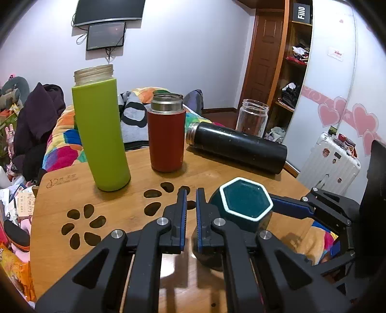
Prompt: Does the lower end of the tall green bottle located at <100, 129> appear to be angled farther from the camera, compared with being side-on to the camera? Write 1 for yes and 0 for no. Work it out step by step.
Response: Ends: lower <117, 190>; upper <93, 66>
Axis, upper to lower (right, down, forward): [-0.08, 0.83, 0.56]
Result: 1

